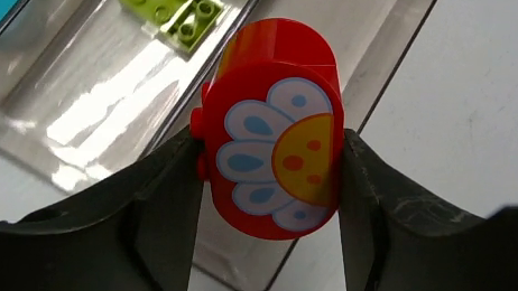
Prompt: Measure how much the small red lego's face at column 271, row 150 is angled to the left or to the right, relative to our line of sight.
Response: 2° to the left

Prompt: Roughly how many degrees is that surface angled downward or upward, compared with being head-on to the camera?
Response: 31° downward

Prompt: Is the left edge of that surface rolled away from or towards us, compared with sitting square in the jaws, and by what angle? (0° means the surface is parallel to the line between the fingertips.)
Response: 0°

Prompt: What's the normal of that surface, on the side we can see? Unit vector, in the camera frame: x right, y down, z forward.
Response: (-0.06, 0.51, -0.86)

